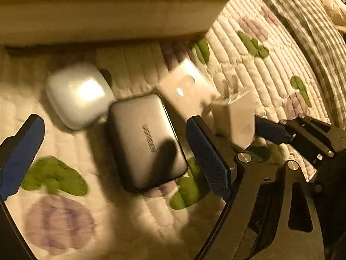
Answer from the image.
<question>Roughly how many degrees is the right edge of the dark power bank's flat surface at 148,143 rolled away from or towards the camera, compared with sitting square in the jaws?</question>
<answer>Away by 4°.</answer>
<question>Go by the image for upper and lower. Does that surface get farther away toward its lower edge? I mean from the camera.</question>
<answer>Nope.</answer>
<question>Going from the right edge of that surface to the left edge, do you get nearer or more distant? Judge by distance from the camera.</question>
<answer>Nearer.</answer>
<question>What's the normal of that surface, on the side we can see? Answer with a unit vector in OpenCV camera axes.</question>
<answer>(0.35, -0.26, -0.90)</answer>
